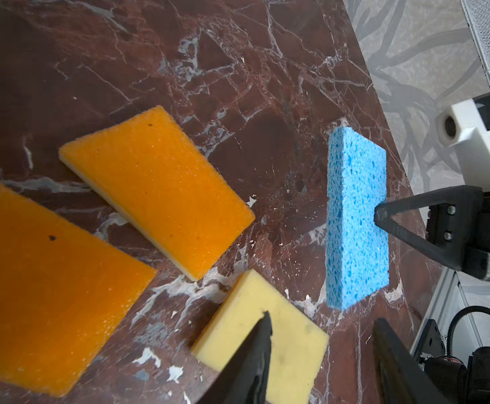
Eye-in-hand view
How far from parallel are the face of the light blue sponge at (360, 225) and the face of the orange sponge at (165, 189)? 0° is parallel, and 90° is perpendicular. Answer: 11 deg
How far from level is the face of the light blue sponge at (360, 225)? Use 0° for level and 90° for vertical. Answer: 12 deg
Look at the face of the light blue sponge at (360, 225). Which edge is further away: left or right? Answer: right
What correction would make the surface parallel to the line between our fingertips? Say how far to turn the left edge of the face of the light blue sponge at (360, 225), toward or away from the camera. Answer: turn it 49 deg away from the camera
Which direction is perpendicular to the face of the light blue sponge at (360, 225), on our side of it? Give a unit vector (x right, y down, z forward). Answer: (0.51, -0.05, -0.86)
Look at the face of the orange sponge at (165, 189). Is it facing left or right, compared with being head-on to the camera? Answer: right
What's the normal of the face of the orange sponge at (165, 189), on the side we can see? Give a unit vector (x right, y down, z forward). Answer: (0.44, -0.24, -0.87)
